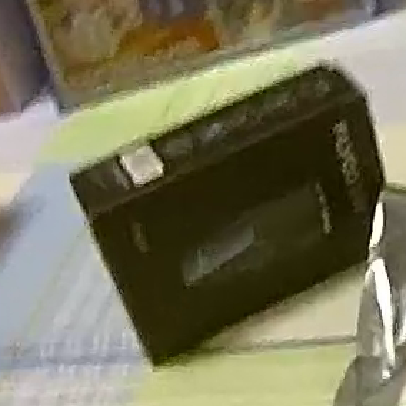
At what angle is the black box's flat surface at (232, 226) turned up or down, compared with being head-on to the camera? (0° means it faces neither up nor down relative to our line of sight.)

25° down.

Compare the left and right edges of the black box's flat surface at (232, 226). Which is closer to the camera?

Left.

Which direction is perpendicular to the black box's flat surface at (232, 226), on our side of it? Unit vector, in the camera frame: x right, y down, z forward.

[0.32, 0.37, -0.87]

